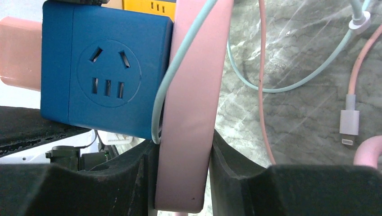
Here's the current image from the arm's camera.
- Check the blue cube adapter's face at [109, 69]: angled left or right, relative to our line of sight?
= Left.
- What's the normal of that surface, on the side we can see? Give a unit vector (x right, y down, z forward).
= x=-0.12, y=0.18, z=-0.98
